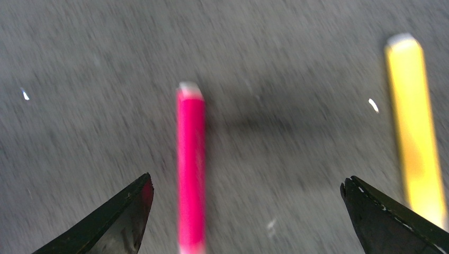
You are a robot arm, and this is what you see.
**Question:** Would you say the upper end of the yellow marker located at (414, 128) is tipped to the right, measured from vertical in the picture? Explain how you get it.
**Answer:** Ends: upper (401, 34); lower (429, 227)
Result: No.

